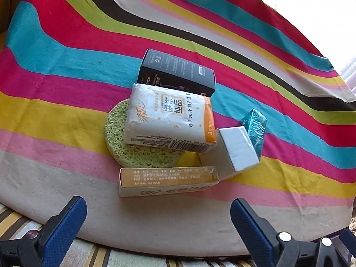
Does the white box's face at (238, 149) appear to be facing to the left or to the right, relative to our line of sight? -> Right
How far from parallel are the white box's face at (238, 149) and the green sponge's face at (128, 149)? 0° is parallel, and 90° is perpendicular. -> 1 deg
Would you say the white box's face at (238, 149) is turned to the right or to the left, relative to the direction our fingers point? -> Right
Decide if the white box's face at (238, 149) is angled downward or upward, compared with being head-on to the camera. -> Up
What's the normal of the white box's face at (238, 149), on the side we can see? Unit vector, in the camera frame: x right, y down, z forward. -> (0.32, -0.48, -0.82)
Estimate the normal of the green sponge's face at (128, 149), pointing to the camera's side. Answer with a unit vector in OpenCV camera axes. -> (0.34, -0.46, -0.82)
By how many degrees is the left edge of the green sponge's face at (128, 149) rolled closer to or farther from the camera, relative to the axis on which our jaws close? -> 13 deg closer
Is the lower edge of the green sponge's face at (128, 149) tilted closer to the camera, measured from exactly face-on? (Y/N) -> Y
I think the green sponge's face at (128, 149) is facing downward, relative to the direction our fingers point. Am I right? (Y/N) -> N
